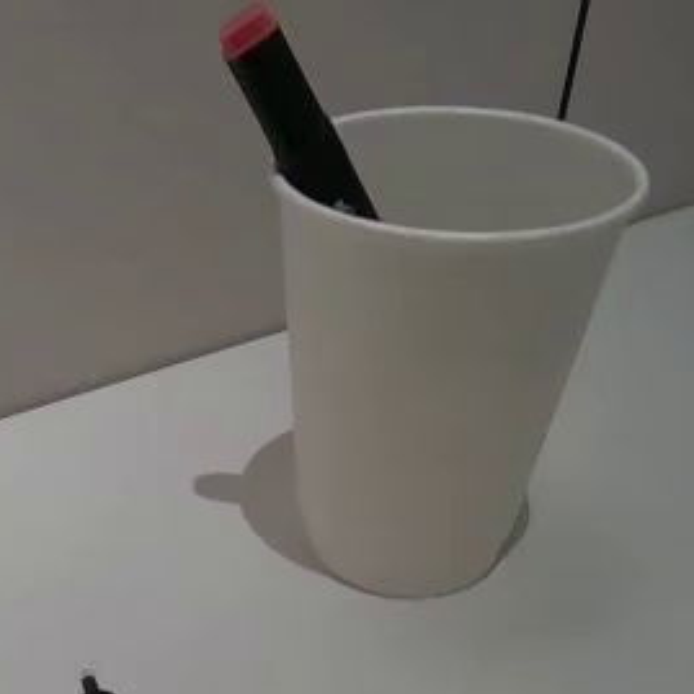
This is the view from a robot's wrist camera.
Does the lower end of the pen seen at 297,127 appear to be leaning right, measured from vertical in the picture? yes
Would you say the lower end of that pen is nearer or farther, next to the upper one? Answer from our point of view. farther
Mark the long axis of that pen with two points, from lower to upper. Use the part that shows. 359,229 and 232,19
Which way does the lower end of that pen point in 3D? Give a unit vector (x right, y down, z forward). [0.50, 0.73, 0.46]
